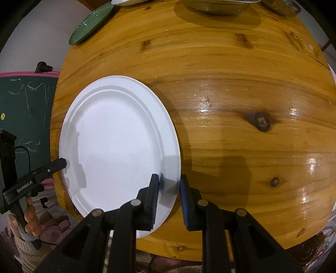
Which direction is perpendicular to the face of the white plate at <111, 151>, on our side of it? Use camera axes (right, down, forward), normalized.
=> x=-0.29, y=-0.02, z=-0.96
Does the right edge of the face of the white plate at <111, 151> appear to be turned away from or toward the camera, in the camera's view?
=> Toward the camera
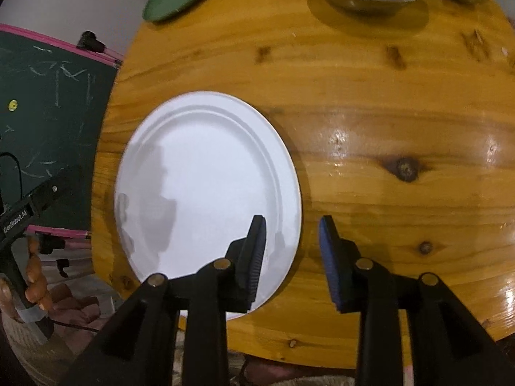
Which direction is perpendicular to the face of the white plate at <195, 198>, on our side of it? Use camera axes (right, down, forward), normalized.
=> x=-0.33, y=-0.02, z=-0.94
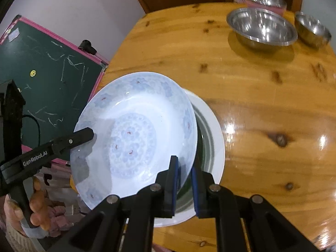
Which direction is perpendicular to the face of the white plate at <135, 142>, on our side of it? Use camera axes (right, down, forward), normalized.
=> x=-0.36, y=-0.29, z=-0.89
